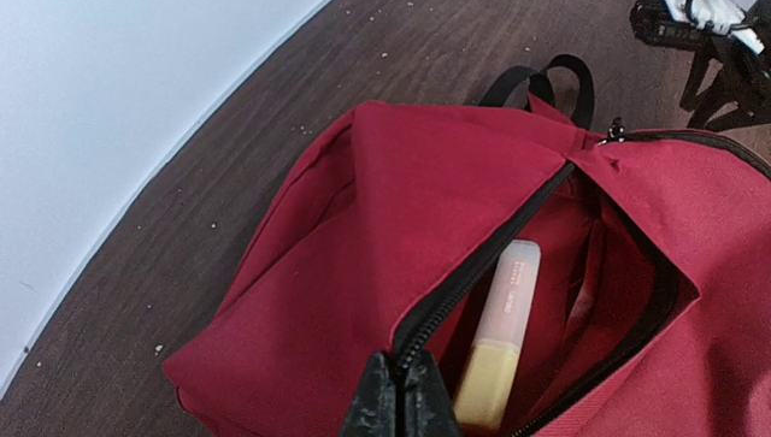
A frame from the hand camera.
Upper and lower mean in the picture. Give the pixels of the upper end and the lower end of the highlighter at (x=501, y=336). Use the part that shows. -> (x=522, y=240) and (x=475, y=430)
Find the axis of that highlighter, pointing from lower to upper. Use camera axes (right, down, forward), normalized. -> x=0.36, y=-0.72, z=0.59
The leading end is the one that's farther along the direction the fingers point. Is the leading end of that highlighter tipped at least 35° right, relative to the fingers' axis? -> No
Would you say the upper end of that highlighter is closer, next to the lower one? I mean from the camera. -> No
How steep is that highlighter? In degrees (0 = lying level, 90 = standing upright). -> 15°
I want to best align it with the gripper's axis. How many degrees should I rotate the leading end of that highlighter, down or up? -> Turn it 18° down
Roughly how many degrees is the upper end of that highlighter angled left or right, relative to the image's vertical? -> 14° right
